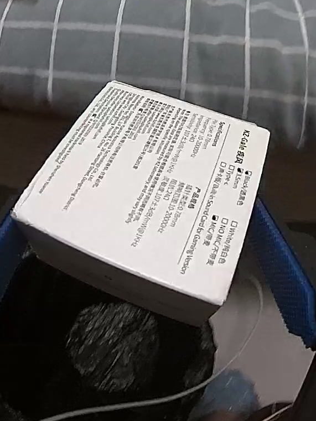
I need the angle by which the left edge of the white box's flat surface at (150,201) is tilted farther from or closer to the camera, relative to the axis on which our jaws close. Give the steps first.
Normal (right, down, forward): [0.05, -0.45, -0.89]
Line between the fingertips: [1.00, -0.01, 0.05]
Result: 0 deg

